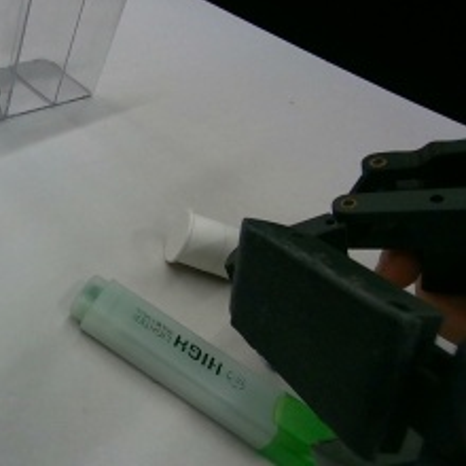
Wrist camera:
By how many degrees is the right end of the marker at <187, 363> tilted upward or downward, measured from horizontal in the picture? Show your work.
Ends: right <323, 456>; left <80, 289>
Result: Downward by 34°.

